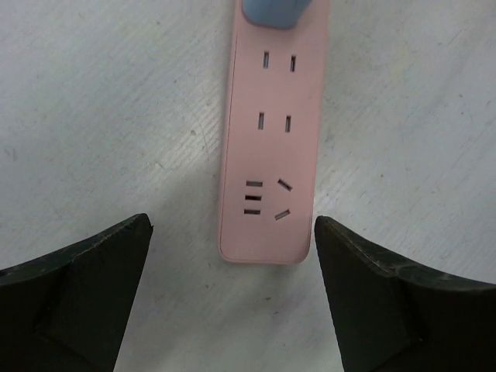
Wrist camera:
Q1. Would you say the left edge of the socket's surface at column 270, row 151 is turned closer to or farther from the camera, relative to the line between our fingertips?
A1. Closer

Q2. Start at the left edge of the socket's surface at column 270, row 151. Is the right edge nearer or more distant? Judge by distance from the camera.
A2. More distant

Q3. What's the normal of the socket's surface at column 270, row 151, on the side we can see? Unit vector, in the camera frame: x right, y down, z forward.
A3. [0.15, 0.01, -0.99]

